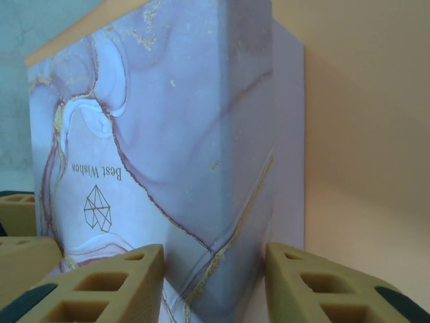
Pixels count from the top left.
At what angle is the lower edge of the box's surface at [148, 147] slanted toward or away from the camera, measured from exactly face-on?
3° away from the camera.

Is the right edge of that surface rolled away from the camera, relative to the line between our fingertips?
Nope.

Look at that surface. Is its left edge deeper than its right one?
Yep.

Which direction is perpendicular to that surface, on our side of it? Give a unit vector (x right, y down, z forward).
[-0.62, 0.07, -0.78]

